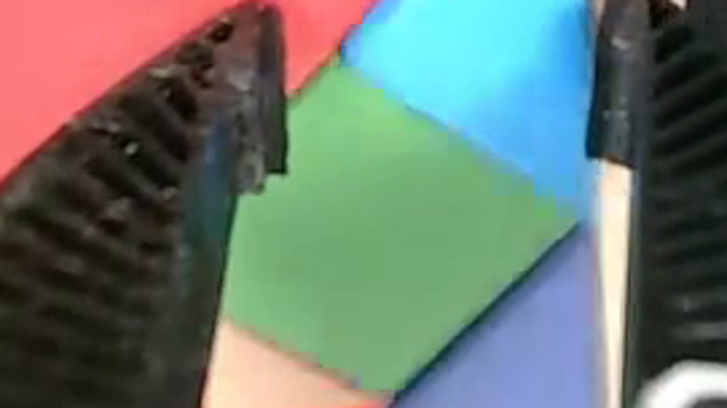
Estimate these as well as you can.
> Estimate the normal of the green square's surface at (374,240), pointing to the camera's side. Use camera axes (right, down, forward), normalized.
(0.06, 0.64, -0.77)
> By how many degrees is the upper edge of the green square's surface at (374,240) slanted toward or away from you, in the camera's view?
toward me by 42 deg
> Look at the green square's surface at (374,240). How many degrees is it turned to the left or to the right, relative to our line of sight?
to the right by 5 deg
